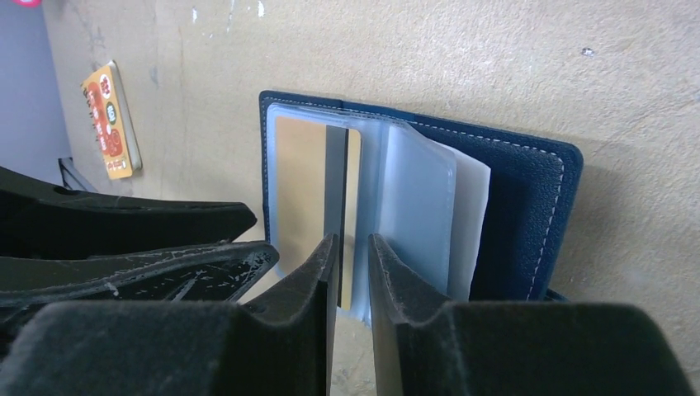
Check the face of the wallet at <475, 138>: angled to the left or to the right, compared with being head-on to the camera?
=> Left.
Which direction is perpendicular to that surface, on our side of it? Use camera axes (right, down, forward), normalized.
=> (-0.65, 0.21, -0.73)
